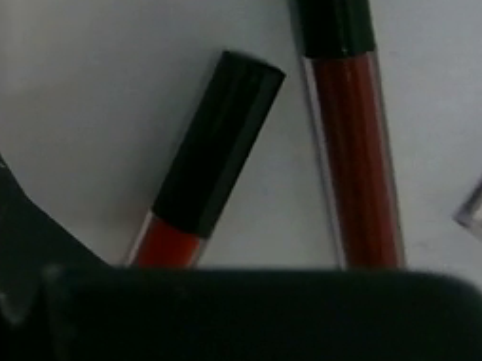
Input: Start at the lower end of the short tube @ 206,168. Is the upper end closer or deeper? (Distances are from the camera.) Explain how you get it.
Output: Ends: upper 256,58; lower 156,277
Axis, lower to upper (right, down, forward): x=0.42, y=-0.89, z=-0.20
Result: Closer.
